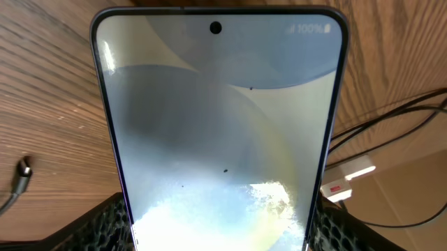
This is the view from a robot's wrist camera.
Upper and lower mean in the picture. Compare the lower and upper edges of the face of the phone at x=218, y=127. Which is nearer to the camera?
upper
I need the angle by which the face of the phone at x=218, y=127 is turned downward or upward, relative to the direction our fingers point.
5 deg up
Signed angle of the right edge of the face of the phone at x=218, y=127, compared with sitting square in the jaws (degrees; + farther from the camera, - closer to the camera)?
-3
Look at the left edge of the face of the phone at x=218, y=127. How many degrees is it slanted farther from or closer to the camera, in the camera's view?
5 deg farther
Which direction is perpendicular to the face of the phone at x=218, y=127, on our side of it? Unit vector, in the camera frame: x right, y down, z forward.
[-0.06, 0.35, -0.93]
